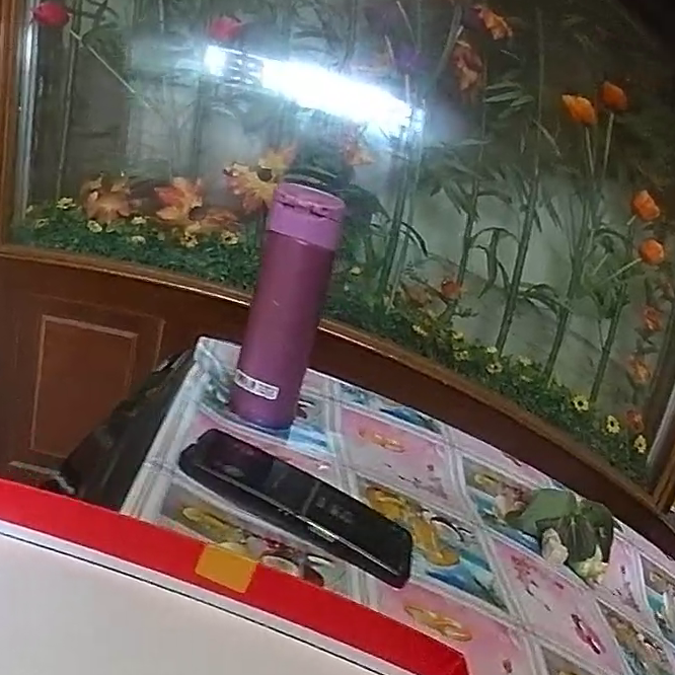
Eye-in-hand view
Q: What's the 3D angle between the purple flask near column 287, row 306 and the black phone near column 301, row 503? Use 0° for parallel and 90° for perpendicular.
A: 87°
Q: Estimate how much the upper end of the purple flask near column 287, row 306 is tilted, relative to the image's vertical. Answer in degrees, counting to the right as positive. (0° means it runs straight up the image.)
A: 13
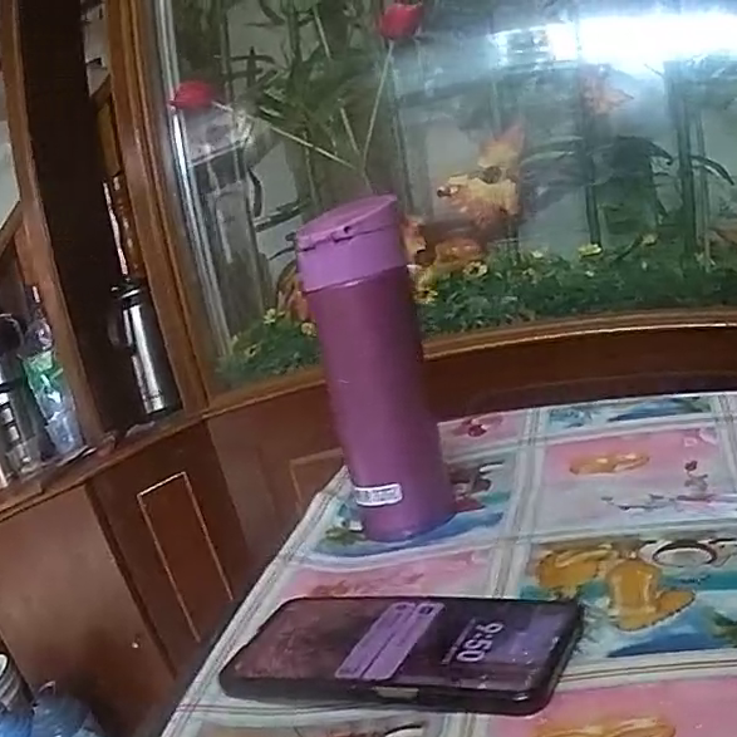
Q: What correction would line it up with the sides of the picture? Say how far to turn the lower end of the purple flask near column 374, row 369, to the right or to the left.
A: turn it to the left by 11°
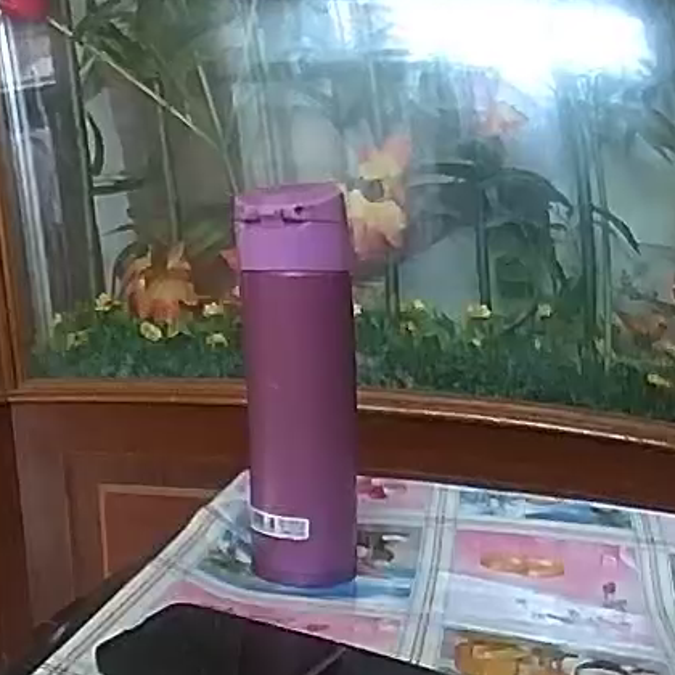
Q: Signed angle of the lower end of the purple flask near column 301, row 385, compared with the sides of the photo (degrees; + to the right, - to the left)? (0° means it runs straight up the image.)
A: 3
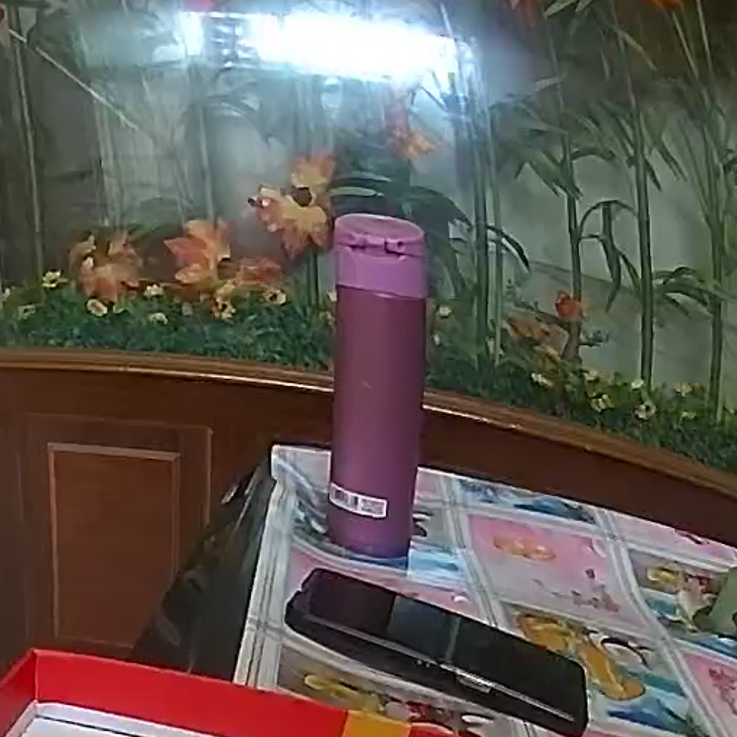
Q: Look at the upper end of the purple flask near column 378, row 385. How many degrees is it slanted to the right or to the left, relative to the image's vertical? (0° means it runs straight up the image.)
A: to the right by 3°
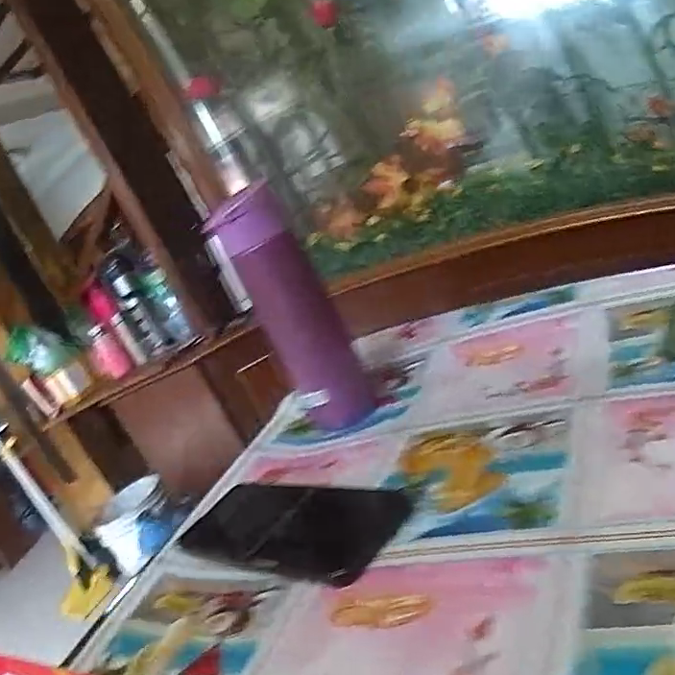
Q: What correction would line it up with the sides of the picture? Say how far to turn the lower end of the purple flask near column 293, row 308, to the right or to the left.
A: turn it to the left by 28°
